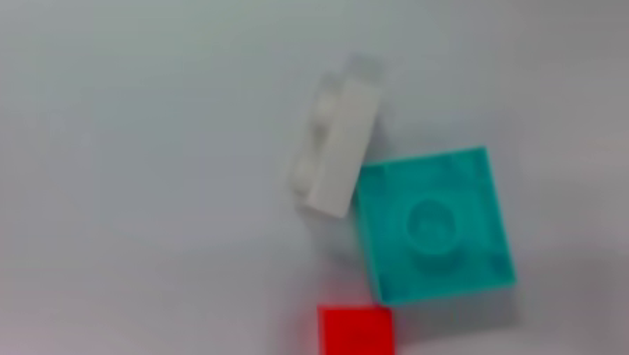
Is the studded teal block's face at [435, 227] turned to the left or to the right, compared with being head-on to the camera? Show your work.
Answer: Normal (right, down, forward): [0.14, -0.05, -0.99]
Result: To the right
